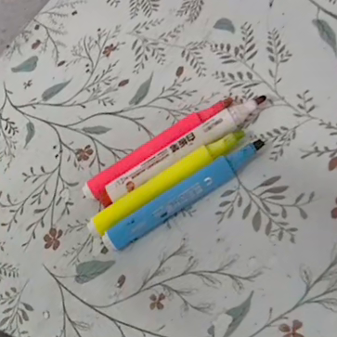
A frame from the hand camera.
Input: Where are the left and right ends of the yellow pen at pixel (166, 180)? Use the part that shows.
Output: (93, 226) and (244, 131)
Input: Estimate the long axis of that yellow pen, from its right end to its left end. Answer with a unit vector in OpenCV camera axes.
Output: x=-0.86, y=0.51, z=0.02
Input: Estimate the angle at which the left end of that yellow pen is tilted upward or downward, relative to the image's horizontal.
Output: 32 deg down
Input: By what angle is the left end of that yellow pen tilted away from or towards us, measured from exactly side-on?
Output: 2 deg away
